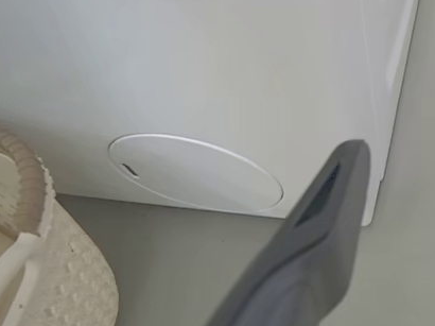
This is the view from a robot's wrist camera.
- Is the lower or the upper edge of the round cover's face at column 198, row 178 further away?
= lower
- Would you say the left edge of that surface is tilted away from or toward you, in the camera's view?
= away
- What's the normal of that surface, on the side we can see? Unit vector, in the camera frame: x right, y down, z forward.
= (-0.30, 0.86, -0.42)
